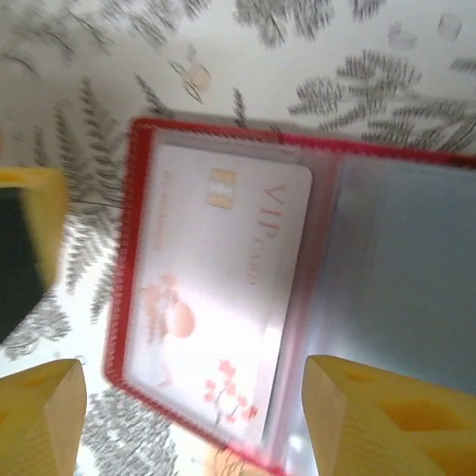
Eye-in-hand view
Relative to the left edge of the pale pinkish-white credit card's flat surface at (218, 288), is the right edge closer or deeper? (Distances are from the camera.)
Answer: closer
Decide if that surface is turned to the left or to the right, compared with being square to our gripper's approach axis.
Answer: to the left
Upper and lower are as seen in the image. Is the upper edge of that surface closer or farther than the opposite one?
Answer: closer
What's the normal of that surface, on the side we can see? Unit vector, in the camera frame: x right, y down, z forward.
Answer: (-0.49, 0.11, -0.87)
